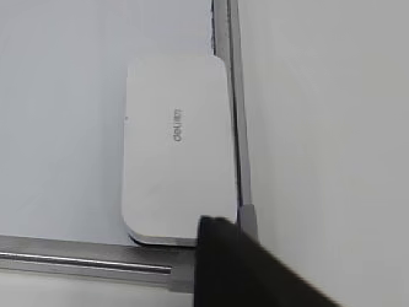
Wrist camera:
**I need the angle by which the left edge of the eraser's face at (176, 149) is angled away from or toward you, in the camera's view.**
toward by 4 deg

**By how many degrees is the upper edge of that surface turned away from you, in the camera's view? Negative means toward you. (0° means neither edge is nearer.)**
34

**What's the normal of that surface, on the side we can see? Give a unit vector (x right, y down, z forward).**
x=0.10, y=-0.56, z=-0.82

